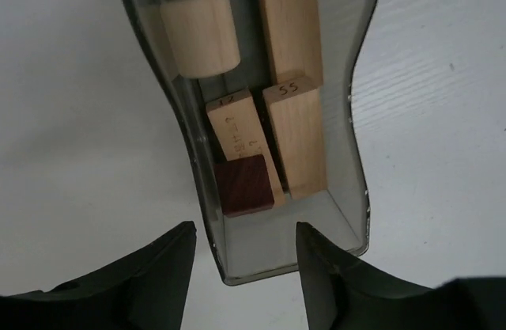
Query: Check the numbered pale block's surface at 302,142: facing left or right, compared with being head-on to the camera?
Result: Right.
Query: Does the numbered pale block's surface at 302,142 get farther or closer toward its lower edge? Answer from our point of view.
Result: Farther.
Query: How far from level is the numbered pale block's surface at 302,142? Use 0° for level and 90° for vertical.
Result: 5°.
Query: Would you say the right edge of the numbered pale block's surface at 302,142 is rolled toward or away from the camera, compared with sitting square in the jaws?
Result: Away.
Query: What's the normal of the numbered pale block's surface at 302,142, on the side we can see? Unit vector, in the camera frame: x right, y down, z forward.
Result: [0.18, 0.55, -0.82]
